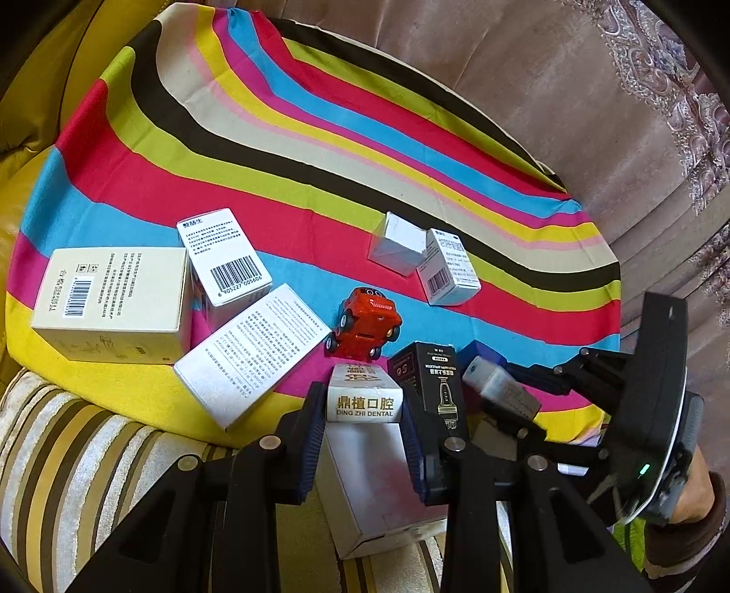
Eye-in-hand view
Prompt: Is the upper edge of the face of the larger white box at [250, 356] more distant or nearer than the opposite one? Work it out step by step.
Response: Normal (right, down, forward): [0.44, -0.49, -0.75]
Result: more distant

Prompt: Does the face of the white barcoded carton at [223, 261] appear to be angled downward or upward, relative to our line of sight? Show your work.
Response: Normal (right, down, forward): [0.45, -0.49, -0.74]
Result: up

